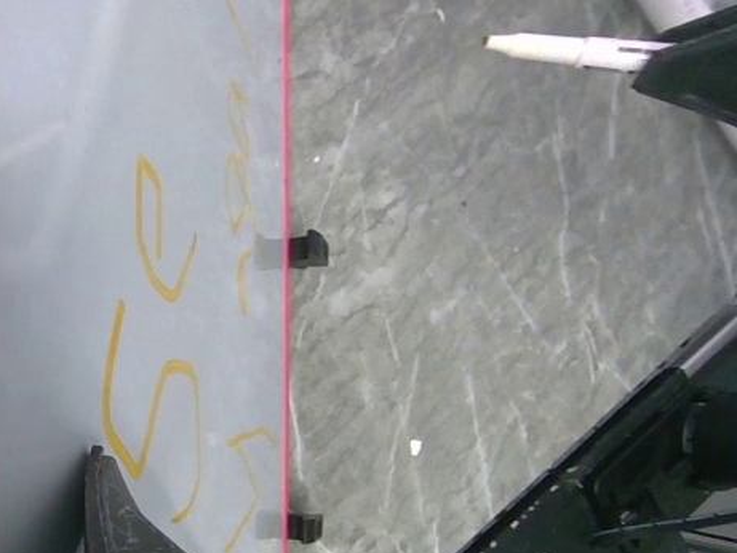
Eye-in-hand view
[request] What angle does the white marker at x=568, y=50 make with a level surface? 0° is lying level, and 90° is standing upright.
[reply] 38°
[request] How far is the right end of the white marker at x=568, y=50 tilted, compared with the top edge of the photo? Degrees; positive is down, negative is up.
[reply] 6
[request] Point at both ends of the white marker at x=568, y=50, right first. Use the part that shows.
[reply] x=662, y=59 and x=484, y=42
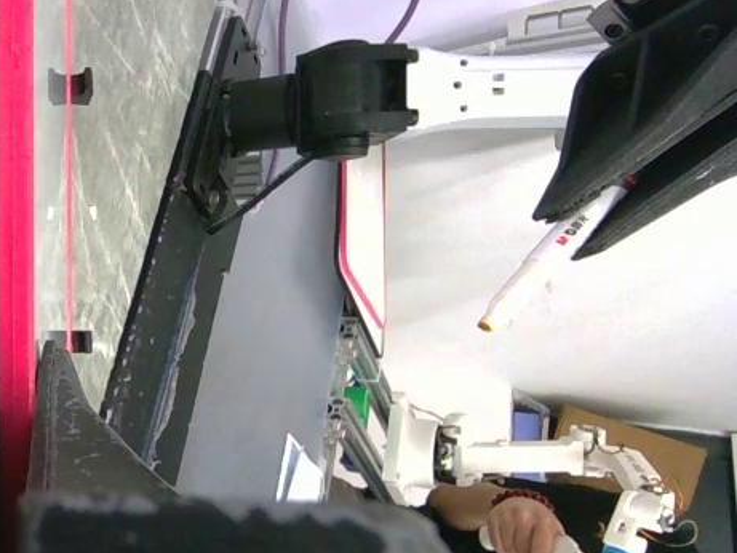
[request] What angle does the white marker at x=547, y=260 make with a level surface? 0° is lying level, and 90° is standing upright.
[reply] 30°
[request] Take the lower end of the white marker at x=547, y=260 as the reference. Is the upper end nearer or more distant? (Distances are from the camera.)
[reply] More distant
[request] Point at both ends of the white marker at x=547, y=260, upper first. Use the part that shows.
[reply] x=618, y=183 and x=483, y=329
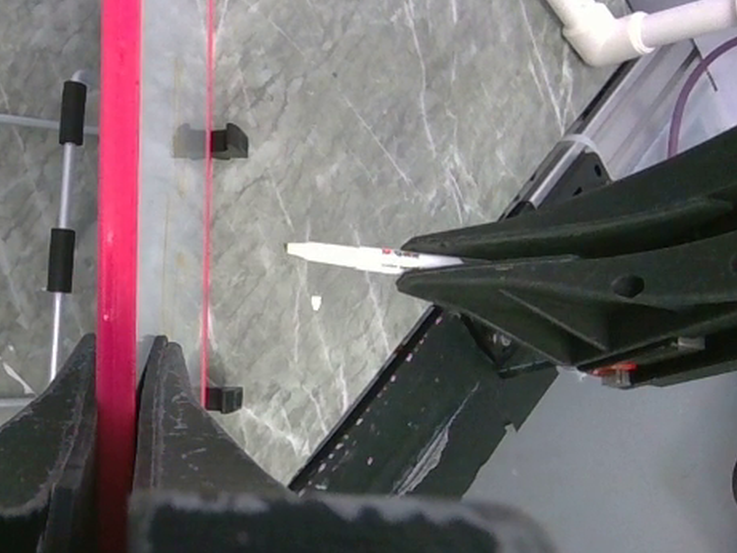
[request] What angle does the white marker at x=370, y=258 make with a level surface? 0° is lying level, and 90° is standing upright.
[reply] 39°
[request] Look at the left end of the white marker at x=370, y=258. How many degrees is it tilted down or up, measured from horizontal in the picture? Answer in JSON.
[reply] {"direction": "up", "degrees": 5}
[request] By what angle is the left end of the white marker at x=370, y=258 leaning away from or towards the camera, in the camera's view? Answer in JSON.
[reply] {"direction": "towards", "degrees": 3}
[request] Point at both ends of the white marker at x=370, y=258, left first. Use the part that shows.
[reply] x=286, y=251 and x=460, y=265
